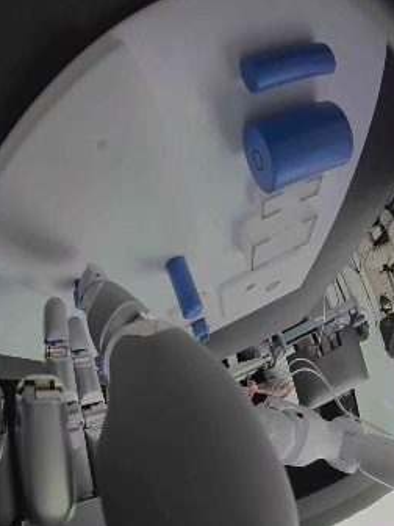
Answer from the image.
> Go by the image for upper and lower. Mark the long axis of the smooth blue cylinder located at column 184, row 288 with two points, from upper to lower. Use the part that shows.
column 173, row 257 and column 194, row 318
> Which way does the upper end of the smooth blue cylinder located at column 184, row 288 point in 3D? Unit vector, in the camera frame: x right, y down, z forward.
x=-0.38, y=-0.77, z=0.52
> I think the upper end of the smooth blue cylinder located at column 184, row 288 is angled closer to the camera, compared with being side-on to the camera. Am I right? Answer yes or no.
no
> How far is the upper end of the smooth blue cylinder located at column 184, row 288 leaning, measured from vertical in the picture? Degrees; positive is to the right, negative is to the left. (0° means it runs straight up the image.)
-19
